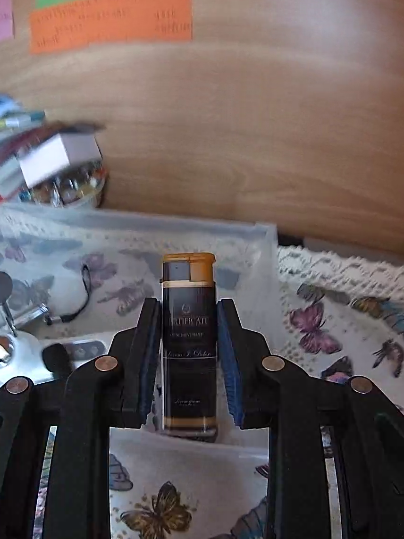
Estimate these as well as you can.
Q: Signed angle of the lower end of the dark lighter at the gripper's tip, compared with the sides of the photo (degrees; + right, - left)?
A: 1
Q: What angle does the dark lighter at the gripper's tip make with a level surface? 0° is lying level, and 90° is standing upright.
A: 30°
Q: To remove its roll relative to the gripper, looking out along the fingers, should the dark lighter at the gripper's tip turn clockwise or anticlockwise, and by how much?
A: turn it clockwise by 1°
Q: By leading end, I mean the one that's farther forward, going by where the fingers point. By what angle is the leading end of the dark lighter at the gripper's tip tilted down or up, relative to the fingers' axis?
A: up by 56°
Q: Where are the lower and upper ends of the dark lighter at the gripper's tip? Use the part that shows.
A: (191, 442) and (189, 252)
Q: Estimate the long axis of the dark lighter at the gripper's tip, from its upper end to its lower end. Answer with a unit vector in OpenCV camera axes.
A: x=0.03, y=0.98, z=-0.22
